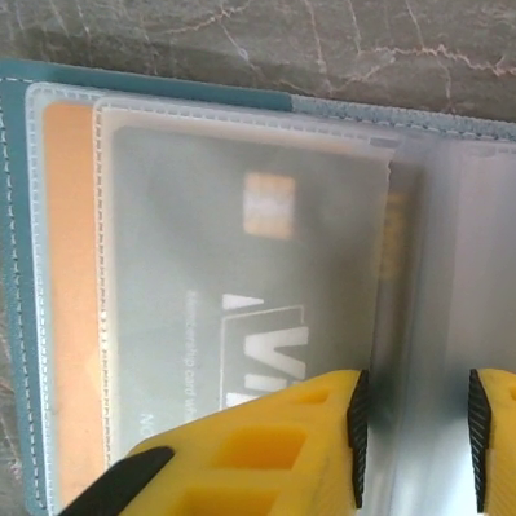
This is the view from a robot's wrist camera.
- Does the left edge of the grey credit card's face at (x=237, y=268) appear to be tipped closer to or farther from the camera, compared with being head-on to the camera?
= farther from the camera
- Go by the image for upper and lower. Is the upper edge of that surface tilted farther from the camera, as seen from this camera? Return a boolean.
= false
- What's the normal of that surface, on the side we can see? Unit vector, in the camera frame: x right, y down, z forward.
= [-0.42, 0.30, -0.86]
